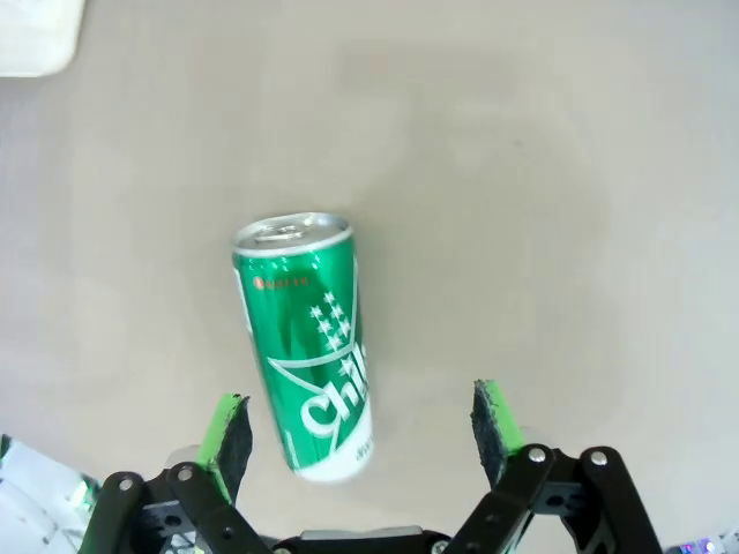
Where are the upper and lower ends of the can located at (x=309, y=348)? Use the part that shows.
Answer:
(x=286, y=215) and (x=336, y=481)
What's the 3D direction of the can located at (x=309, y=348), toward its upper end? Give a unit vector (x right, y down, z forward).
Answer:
[-0.10, -0.94, -0.33]
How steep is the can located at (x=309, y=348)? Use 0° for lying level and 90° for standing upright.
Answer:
4 degrees.
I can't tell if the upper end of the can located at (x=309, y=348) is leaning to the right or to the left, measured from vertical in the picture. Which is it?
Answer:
To the left.
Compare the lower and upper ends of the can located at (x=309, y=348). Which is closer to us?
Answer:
The upper end.
